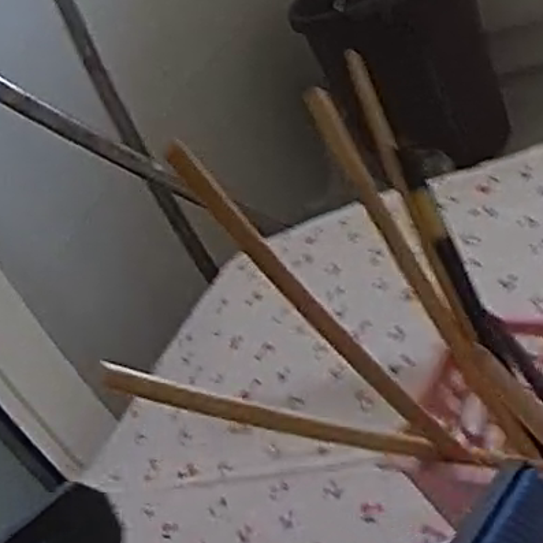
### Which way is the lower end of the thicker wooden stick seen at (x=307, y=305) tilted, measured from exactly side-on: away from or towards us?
Away from us.

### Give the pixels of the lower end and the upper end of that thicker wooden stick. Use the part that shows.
(x=457, y=453) and (x=171, y=146)

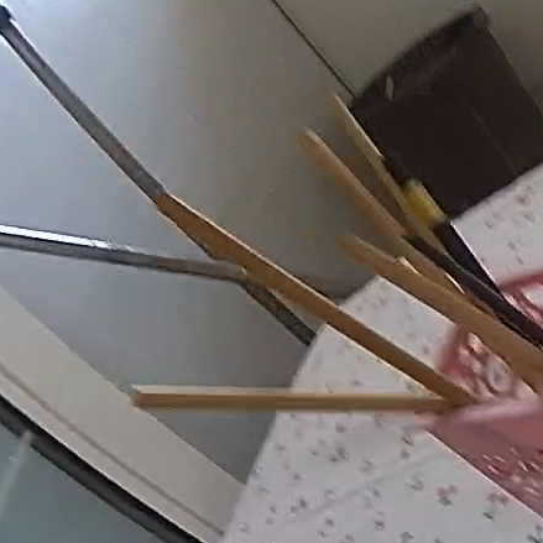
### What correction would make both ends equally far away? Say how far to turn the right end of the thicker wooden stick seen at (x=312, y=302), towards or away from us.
0 degrees.

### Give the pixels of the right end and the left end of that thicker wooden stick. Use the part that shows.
(x=470, y=402) and (x=159, y=200)

